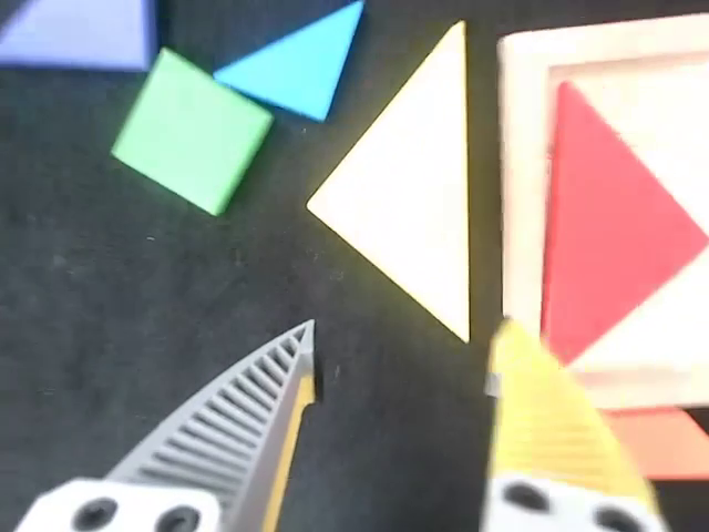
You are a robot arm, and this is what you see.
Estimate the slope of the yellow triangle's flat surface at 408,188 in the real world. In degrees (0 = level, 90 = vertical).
1°
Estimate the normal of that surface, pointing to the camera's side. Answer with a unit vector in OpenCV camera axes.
x=-0.01, y=0.28, z=-0.96
